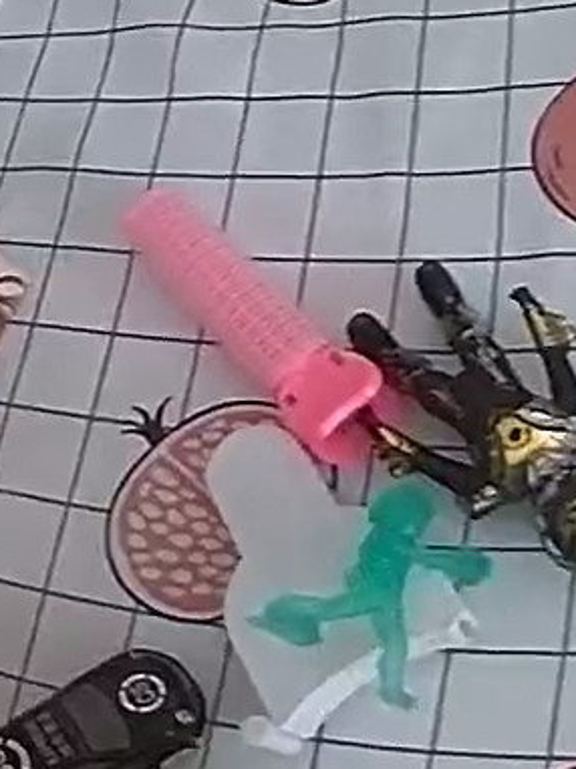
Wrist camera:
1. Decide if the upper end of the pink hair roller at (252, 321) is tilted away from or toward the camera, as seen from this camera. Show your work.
Ends: upper (134, 198); lower (373, 439)
Axis, lower to upper (right, down, forward): x=-0.59, y=-0.63, z=0.51
Result: Away from the camera.
